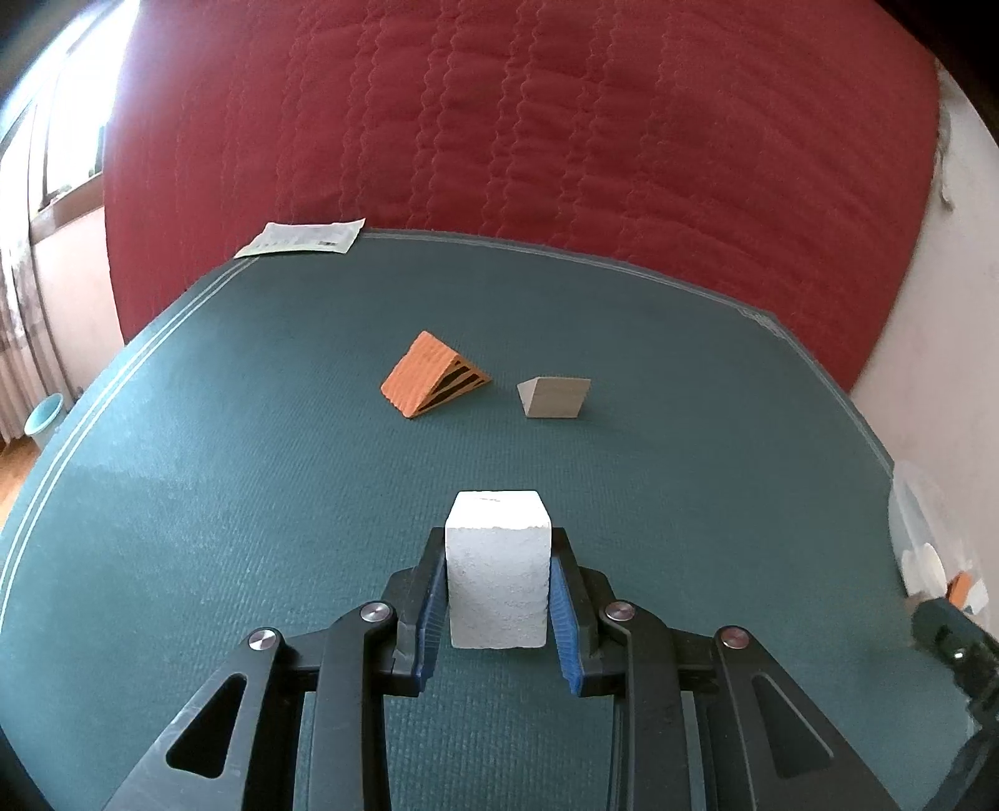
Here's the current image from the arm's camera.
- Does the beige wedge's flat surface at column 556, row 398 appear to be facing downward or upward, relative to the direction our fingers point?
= downward
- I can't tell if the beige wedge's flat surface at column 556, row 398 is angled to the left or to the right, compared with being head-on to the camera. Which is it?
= to the right
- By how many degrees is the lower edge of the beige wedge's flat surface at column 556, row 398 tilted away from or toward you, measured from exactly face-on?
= 41 degrees away from me
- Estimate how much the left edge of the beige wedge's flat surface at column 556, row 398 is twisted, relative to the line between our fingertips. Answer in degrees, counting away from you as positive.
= -8
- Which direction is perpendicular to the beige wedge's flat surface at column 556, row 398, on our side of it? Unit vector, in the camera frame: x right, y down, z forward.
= [0.13, 0.64, -0.75]
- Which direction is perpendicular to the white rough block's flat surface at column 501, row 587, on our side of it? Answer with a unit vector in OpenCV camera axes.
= [0.03, 0.05, -1.00]
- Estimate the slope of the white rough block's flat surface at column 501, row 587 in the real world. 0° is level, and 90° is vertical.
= 53 degrees
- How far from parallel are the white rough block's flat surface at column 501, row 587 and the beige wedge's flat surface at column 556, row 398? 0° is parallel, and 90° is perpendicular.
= 38 degrees
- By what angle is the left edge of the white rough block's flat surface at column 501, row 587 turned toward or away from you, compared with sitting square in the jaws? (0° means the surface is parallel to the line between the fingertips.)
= 2 degrees toward me
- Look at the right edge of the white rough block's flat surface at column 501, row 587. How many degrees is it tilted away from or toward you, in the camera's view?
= 2 degrees away from me
